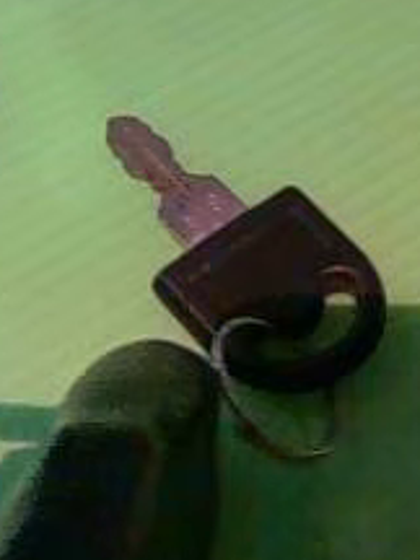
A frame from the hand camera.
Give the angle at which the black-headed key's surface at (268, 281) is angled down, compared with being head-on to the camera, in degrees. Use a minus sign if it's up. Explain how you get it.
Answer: Normal (right, down, forward): [-0.08, -0.48, -0.88]
Result: -28
